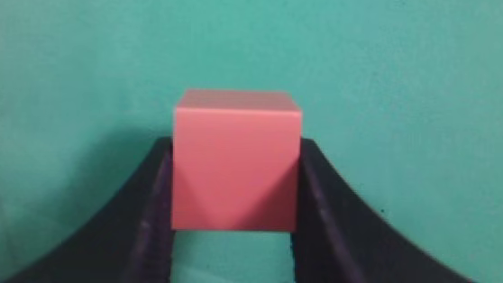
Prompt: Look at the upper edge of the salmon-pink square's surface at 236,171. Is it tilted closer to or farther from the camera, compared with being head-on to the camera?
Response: closer

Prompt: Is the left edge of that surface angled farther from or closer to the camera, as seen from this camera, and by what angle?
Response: 4° closer

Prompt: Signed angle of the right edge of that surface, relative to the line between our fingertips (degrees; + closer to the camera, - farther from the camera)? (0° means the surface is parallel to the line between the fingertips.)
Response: -2

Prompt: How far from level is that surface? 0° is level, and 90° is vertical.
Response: 4°

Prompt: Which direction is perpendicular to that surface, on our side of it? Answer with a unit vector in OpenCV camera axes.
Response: (0.10, 0.16, -0.98)

